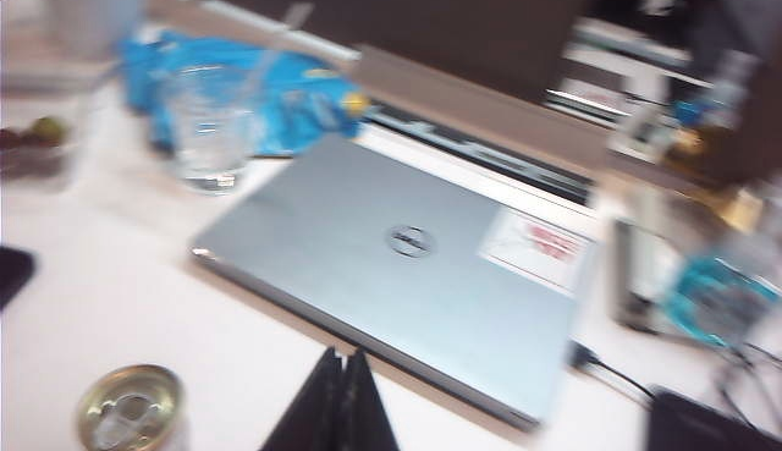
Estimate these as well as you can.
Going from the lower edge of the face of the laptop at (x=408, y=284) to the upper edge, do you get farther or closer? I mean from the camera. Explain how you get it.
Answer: Normal (right, down, forward): [0.15, -0.73, -0.66]
Result: Farther
